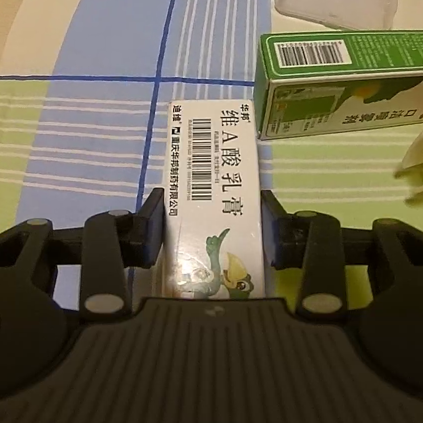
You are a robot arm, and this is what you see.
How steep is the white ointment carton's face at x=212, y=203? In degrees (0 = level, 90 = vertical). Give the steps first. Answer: Normal (right, down, forward): x=-0.03, y=-0.29, z=-0.96
Up: x=-0.03, y=-0.22, z=-0.97
Result: 4°.
